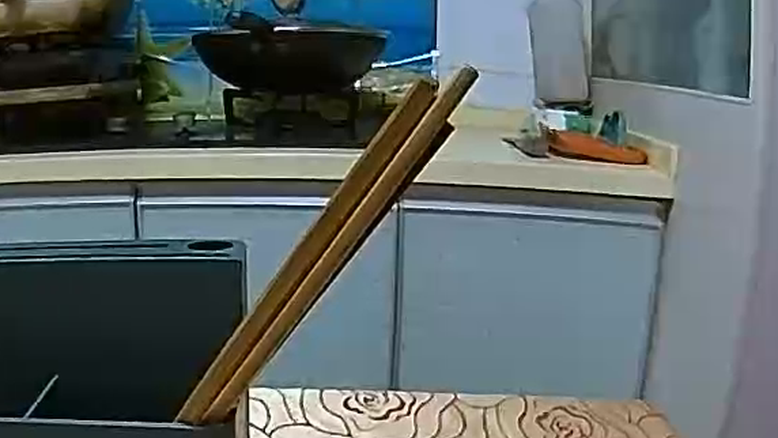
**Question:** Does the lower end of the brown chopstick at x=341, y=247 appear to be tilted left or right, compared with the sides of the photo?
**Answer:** Left

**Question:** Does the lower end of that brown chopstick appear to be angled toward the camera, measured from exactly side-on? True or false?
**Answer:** False

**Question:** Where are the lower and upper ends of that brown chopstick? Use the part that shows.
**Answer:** x=204, y=425 and x=475, y=69

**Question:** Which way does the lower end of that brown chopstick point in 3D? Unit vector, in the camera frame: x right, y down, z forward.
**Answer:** [-0.61, 0.78, 0.14]

